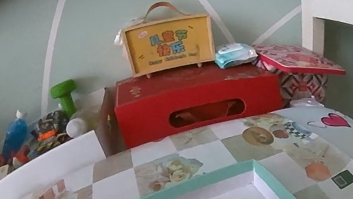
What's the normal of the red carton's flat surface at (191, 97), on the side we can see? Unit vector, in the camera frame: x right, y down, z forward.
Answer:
[0.14, -0.08, -0.99]
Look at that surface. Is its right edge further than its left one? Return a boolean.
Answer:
true
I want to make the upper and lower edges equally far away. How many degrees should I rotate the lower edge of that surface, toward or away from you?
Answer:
turn it away from me by 5°
